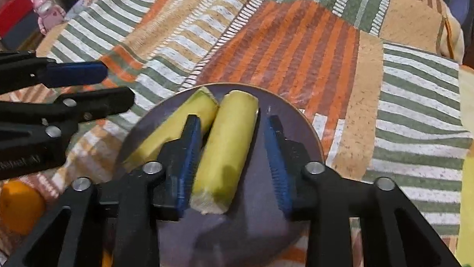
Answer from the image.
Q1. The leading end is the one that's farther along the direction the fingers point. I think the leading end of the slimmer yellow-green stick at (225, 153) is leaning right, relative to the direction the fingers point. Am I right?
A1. yes

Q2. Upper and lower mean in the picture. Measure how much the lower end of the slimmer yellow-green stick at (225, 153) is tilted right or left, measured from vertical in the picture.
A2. left by 18 deg

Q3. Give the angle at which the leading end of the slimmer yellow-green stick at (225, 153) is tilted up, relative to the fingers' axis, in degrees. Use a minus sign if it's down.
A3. 32

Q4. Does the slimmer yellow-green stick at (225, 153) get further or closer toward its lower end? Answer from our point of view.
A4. closer

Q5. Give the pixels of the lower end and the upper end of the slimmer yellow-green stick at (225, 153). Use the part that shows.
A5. (205, 214) and (245, 92)

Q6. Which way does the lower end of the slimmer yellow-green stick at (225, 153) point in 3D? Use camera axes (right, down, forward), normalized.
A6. x=-0.26, y=0.86, z=-0.43

